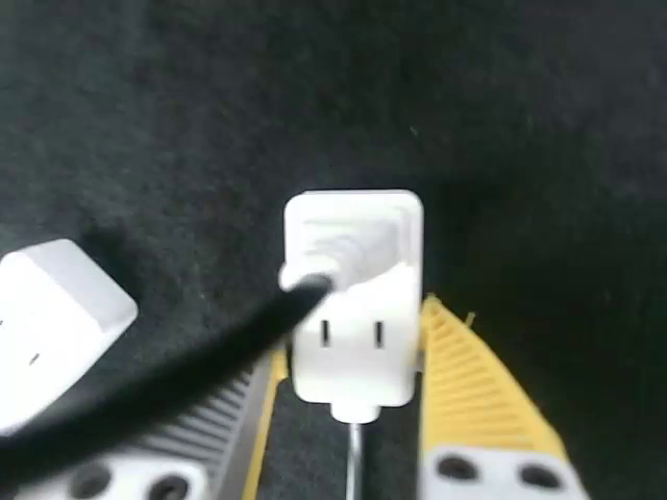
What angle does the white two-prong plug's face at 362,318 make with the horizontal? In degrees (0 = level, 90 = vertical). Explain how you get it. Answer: Normal (right, down, forward): (-0.10, 0.16, -0.98)
Up: (-0.10, 0.16, -0.98)
Result: 1°
